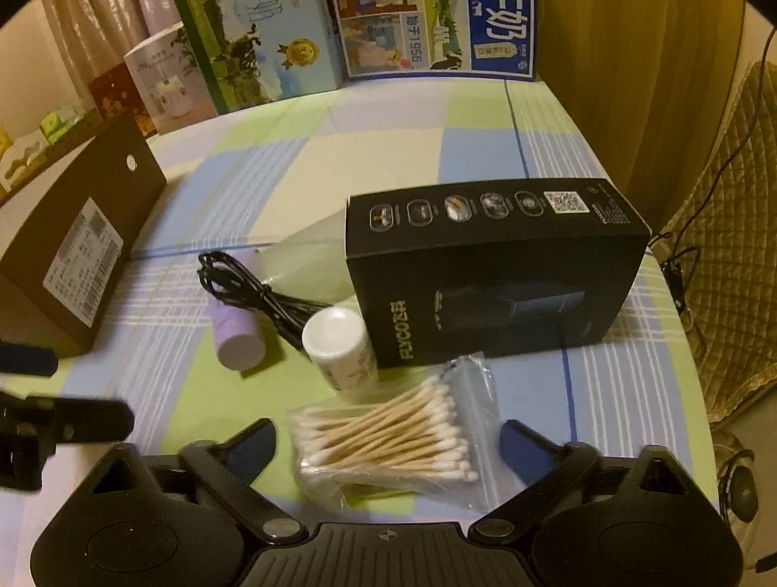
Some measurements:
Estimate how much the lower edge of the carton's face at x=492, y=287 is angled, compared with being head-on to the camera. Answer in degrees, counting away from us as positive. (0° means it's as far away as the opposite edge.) 45
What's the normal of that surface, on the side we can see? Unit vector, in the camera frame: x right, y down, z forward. (0.03, 0.70, -0.71)
